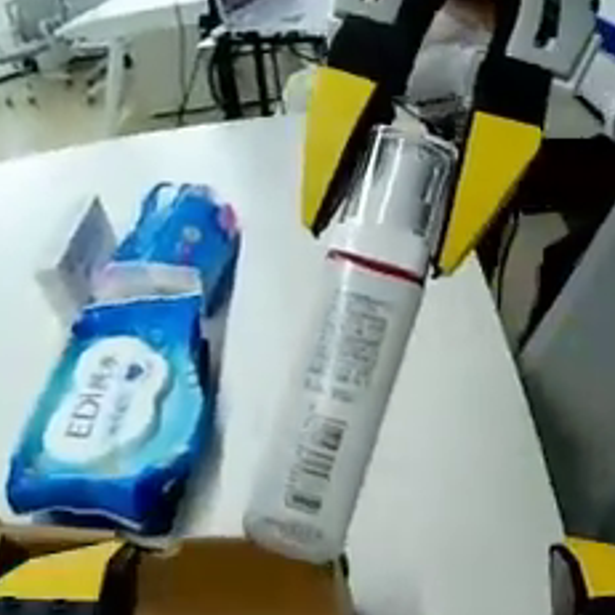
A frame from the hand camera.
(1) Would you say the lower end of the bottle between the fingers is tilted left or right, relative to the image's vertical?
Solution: left
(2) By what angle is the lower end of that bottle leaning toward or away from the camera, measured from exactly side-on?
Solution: 4° toward
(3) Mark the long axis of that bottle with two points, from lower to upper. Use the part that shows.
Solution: x=282, y=553 and x=421, y=132
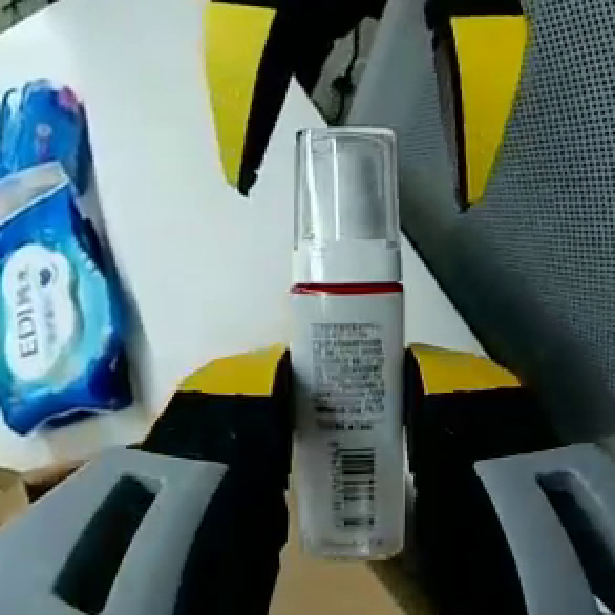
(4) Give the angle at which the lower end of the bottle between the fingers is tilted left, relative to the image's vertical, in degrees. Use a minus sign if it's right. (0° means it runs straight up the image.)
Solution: -2
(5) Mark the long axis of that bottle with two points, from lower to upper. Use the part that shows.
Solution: x=356, y=560 and x=339, y=127
